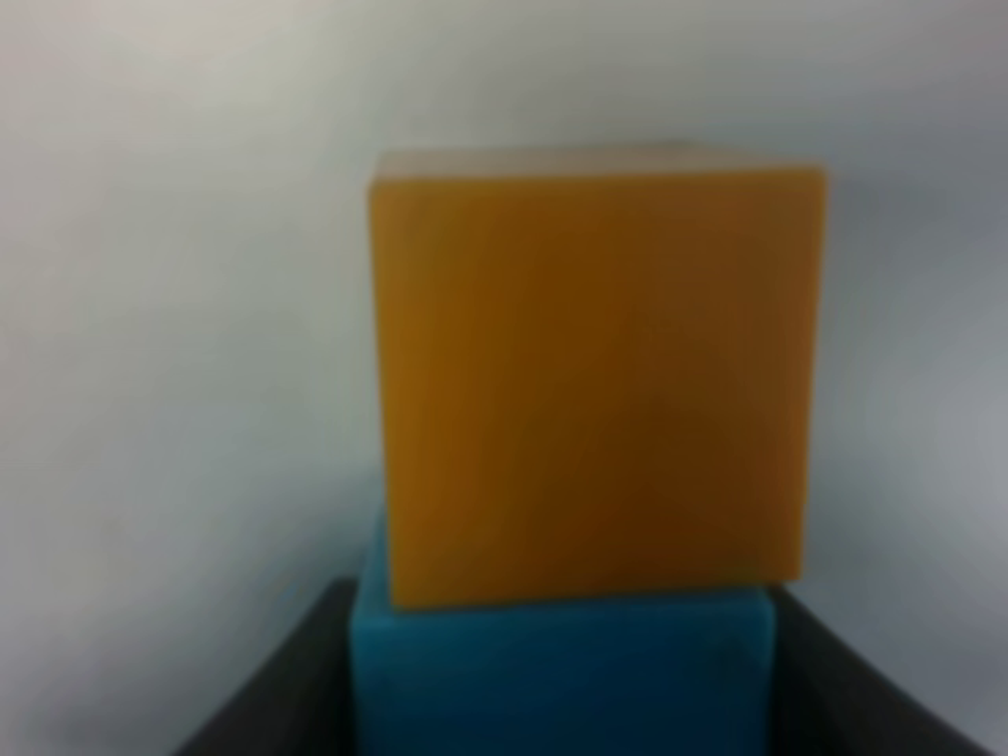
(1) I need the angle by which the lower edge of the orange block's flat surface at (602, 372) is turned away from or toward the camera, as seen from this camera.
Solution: Away from the camera by 19°.
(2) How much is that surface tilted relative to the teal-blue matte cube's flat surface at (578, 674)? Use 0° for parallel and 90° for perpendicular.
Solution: 1°.
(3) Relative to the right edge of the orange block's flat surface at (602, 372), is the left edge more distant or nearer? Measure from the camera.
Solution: Nearer.
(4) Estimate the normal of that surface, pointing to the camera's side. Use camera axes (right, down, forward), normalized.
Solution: x=0.09, y=0.32, z=-0.94
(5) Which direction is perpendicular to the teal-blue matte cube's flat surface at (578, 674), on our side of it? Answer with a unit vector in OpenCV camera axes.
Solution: x=0.08, y=0.31, z=-0.95
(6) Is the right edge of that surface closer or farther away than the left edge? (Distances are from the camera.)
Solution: Farther away.
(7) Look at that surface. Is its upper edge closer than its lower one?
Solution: Yes.
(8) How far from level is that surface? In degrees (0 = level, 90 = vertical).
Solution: 4°.
